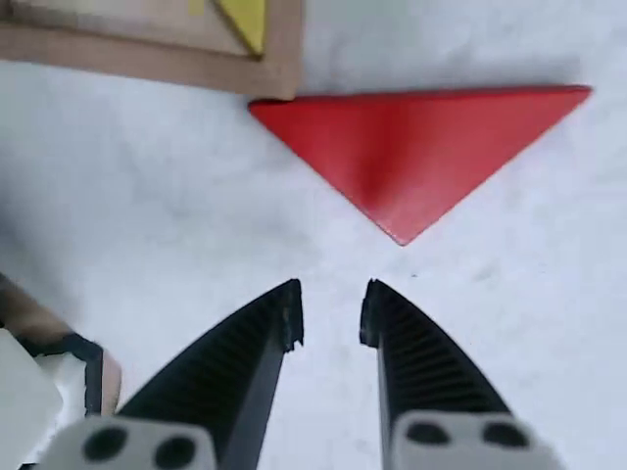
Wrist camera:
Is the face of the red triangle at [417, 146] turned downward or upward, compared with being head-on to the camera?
Down.
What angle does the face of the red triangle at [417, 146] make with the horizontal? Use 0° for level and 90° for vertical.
1°.
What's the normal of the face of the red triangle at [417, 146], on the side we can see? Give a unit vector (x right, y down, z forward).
(-0.10, 0.50, -0.86)
